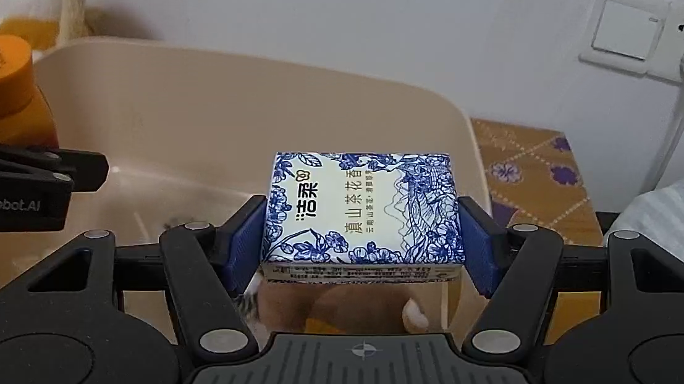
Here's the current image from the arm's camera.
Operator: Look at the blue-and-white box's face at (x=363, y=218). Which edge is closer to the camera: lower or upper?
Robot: the lower edge
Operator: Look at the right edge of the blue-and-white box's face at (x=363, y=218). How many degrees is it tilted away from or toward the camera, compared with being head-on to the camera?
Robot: 0 deg
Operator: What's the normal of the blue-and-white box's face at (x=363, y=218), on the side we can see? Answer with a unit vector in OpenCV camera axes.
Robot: [-0.03, -0.58, -0.81]
